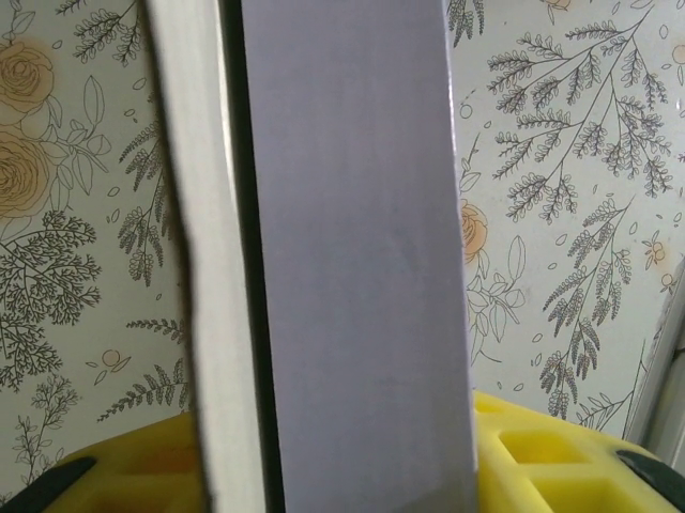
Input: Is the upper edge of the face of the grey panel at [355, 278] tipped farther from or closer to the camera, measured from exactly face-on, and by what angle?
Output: closer by 5°
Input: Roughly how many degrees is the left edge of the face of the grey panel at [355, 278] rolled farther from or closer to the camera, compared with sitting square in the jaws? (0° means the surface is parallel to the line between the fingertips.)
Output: closer by 2°
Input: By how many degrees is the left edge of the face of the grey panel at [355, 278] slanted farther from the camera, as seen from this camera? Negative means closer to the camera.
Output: -3
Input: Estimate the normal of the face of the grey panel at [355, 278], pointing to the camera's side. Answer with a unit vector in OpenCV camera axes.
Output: [0.01, 0.04, -1.00]
